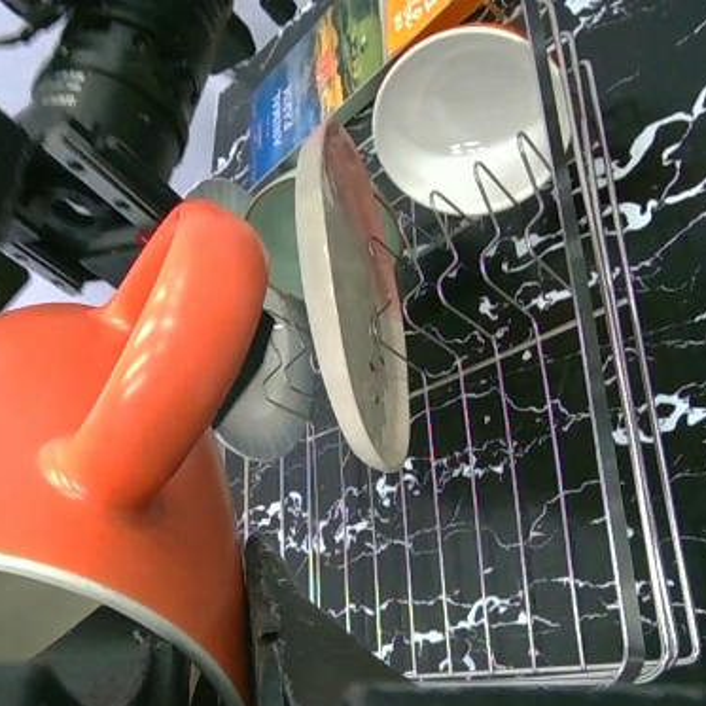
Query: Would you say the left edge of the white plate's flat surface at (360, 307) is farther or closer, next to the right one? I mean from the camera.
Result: Closer
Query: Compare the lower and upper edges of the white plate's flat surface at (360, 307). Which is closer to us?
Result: Lower
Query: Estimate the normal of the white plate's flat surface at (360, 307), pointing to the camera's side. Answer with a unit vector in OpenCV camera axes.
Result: [0.97, -0.16, -0.20]
